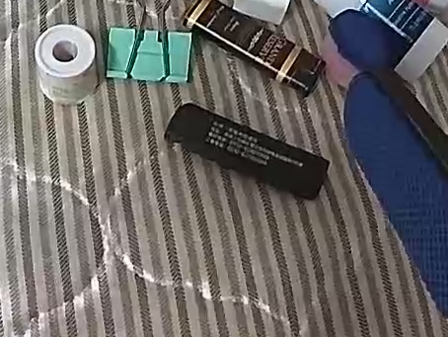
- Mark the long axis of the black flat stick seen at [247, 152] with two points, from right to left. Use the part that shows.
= [326, 184] and [169, 118]
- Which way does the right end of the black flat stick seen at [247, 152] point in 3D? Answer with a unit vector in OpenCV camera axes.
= (0.91, 0.42, 0.02)
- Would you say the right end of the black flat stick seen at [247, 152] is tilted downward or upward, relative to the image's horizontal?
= down
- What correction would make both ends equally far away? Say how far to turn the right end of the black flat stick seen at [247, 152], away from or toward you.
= turn it toward me by 3 degrees
